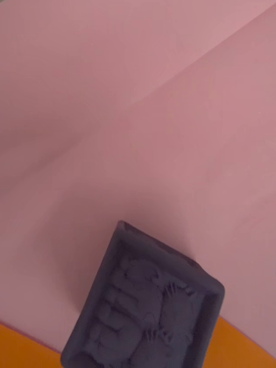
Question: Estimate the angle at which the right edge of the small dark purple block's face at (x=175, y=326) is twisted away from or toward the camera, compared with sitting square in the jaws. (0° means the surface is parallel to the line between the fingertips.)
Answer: away by 3 degrees

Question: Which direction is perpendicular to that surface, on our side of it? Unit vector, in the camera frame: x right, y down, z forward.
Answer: (0.07, -0.09, -0.99)

